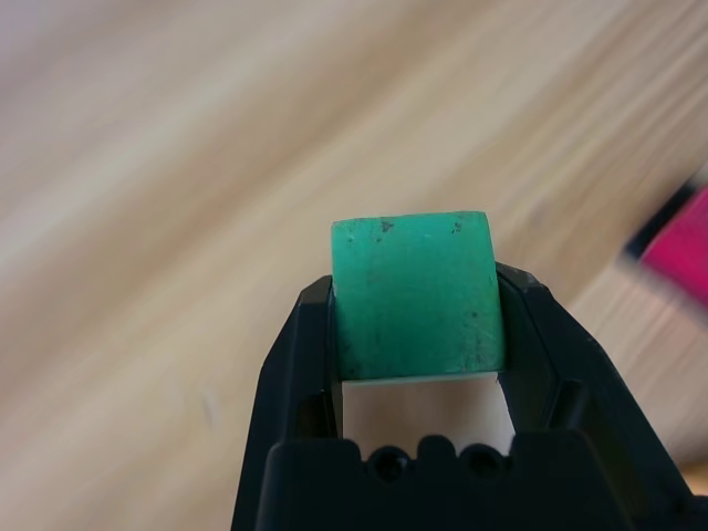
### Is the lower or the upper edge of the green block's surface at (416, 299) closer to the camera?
the lower edge

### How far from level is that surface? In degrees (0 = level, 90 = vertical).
8 deg

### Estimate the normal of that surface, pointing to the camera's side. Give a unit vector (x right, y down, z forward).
(-0.08, -0.28, -0.96)

